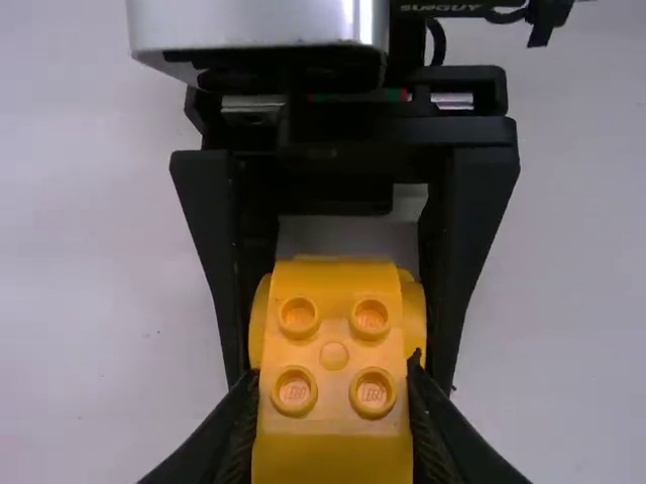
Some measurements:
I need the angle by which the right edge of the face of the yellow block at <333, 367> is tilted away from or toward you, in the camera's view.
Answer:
0°.
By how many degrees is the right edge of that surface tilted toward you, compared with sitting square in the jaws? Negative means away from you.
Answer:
0
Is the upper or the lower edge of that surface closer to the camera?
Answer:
Lower.
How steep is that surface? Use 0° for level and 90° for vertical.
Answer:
4°.
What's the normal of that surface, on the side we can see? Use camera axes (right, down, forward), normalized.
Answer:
[-0.03, -0.47, -0.88]
